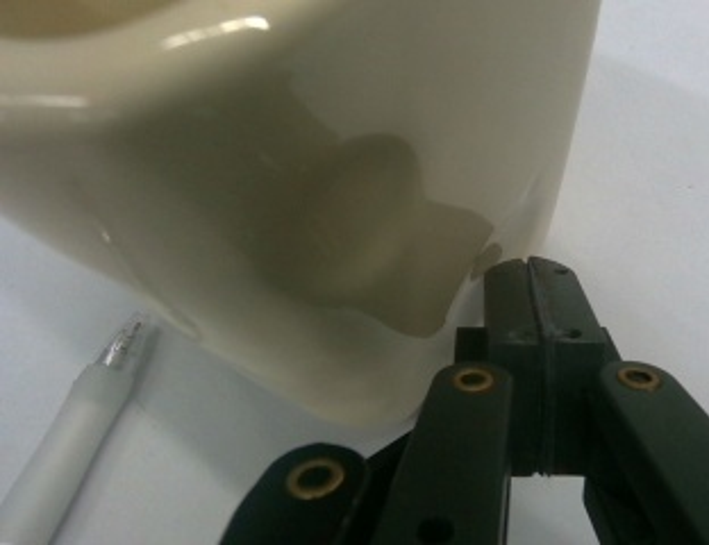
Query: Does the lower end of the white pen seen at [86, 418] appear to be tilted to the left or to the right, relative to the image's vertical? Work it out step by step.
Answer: Ends: lower [15, 544]; upper [141, 315]
Result: to the left
